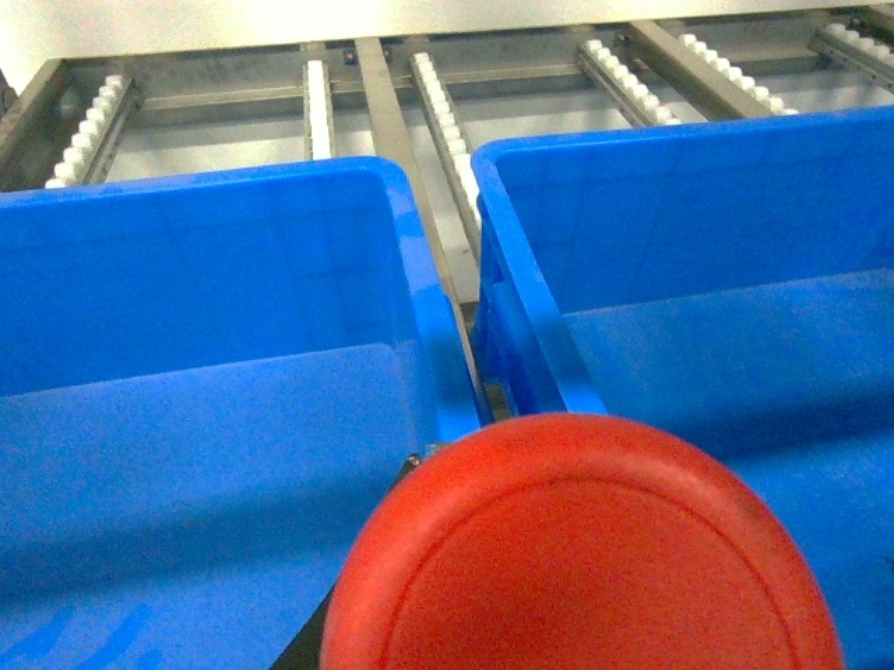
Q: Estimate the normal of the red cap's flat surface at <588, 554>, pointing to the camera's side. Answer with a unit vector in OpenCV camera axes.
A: x=0.01, y=-0.35, z=-0.94
